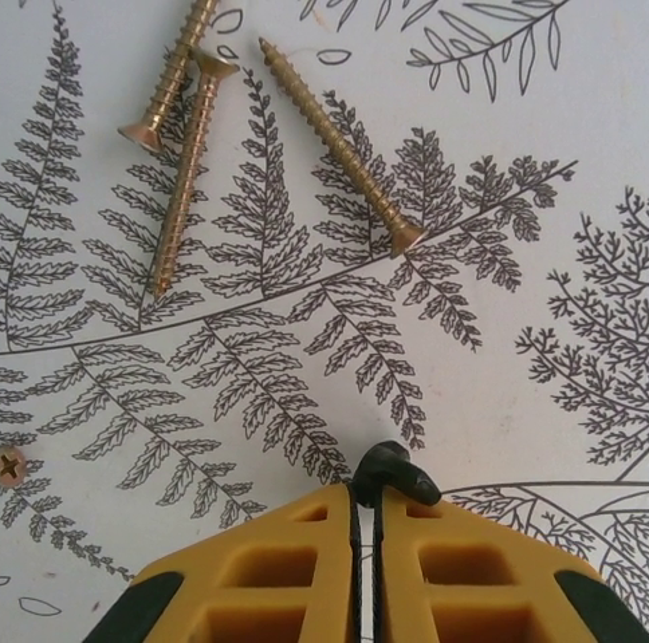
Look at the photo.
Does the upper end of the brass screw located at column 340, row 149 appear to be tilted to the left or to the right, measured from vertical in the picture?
To the left.
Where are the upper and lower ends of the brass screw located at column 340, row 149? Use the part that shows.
column 259, row 39 and column 413, row 246
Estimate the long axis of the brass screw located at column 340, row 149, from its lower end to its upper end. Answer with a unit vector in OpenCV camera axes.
(-0.61, -0.79, -0.07)
